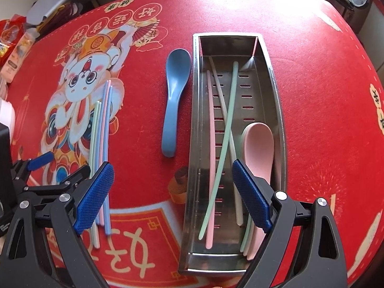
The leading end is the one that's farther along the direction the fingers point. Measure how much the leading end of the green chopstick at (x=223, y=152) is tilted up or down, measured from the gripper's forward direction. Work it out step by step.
Ends: upper (x=235, y=61); lower (x=199, y=239)
Axis, lower to upper (right, down, forward): x=0.23, y=-0.95, z=0.21
Fingers: x=-0.12, y=-0.39, z=0.91
Result: 57° up.
